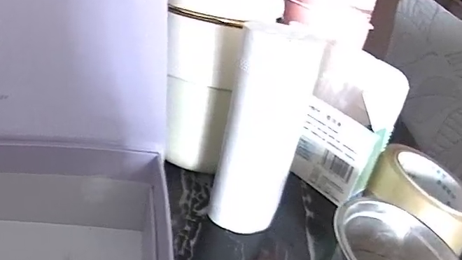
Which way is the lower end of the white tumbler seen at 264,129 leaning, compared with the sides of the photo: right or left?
Left
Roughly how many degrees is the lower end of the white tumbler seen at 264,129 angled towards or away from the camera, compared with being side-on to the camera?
Away by 25 degrees
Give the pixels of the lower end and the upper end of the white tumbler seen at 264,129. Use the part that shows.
234,233 and 286,24
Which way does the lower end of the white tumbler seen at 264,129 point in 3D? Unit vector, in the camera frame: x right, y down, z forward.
x=-0.21, y=0.88, z=0.42
